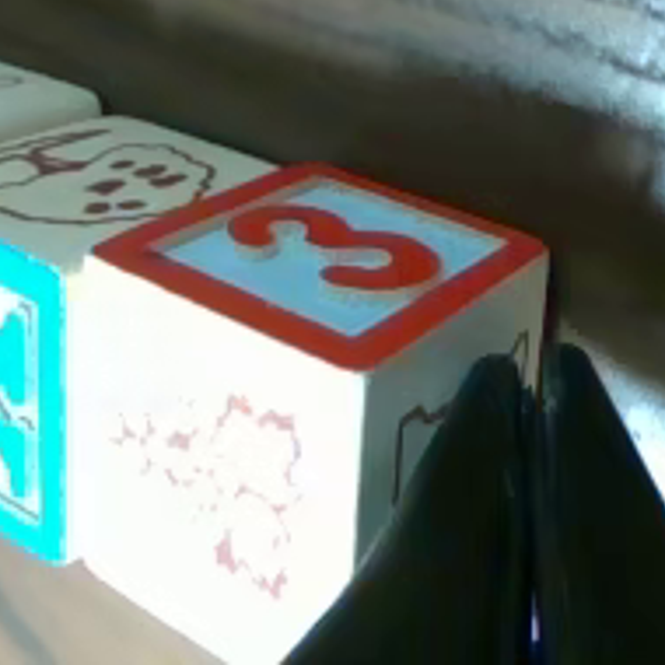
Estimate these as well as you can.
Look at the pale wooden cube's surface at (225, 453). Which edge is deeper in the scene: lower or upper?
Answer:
The lower edge
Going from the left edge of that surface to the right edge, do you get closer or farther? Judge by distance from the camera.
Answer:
Closer
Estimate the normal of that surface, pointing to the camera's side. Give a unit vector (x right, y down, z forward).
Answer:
[-0.60, 0.34, -0.73]
